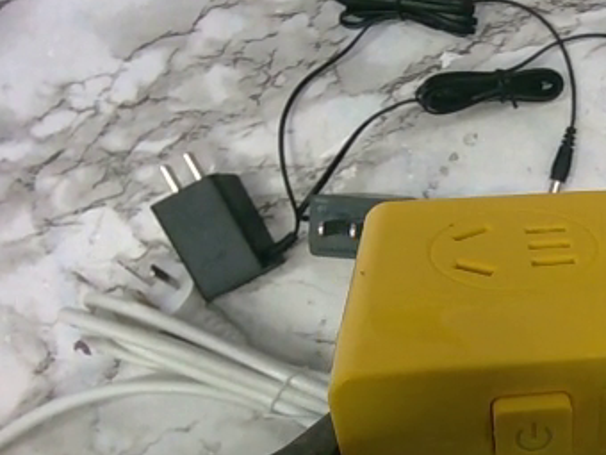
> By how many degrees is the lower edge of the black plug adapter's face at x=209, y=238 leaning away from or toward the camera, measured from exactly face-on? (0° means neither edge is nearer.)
away from the camera by 7 deg
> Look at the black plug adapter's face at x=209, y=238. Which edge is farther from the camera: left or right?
the left edge
